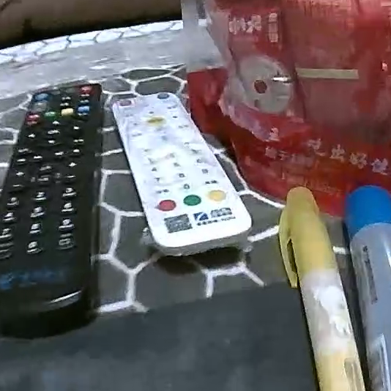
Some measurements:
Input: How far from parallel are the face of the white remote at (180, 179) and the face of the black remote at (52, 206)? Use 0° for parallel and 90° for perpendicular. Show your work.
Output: Normal (right, down, forward): x=-0.01, y=-0.76, z=-0.65
Other normal: x=0.06, y=-0.76, z=-0.64
Result: 4 degrees
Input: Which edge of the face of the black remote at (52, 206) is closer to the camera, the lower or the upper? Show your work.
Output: Normal (right, down, forward): x=0.06, y=-0.76, z=-0.64
Result: The lower edge
